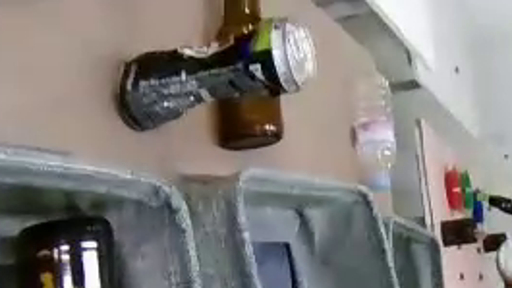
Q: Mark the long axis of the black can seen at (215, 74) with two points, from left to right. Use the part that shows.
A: (118, 104) and (314, 49)
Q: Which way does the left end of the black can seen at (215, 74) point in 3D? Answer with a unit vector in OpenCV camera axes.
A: x=-0.90, y=0.19, z=0.38
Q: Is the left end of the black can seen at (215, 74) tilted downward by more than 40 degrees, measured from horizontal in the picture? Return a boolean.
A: False
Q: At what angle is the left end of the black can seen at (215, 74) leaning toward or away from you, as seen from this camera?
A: Away from me by 25 degrees
